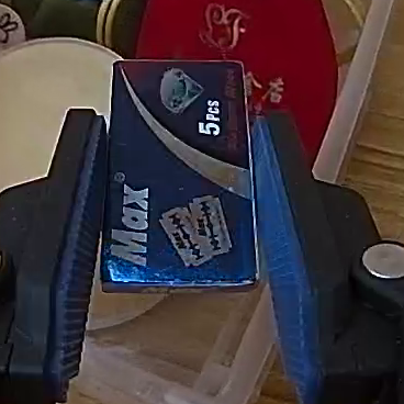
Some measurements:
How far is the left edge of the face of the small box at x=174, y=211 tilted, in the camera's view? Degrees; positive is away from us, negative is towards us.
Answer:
0
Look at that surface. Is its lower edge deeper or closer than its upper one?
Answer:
Closer.
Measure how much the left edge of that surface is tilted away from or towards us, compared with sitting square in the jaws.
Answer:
0°.
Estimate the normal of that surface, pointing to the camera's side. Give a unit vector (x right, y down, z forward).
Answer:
(0.04, -0.32, -0.95)
